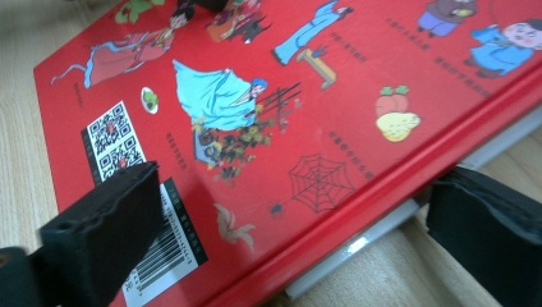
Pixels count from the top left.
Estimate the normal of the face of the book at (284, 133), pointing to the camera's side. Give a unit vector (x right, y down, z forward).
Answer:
(-0.27, -0.37, -0.89)
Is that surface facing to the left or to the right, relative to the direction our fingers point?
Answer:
Left.
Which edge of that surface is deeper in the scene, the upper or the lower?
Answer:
Upper.
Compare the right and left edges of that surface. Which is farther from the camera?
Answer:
Left.
